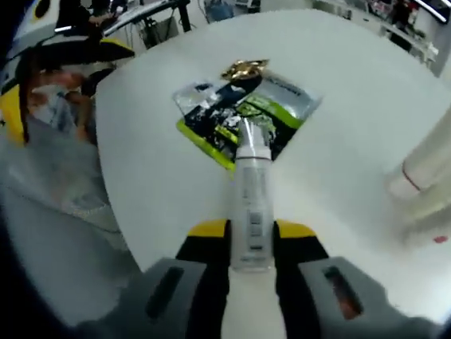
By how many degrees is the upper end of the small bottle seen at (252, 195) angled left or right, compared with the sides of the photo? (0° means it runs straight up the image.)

0°

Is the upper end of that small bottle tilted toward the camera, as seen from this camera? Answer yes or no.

no

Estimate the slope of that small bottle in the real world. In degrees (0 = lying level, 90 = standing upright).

0°

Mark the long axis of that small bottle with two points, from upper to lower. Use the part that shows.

(252, 119) and (253, 270)

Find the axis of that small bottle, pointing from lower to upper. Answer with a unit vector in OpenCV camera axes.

[0.07, -0.90, 0.42]

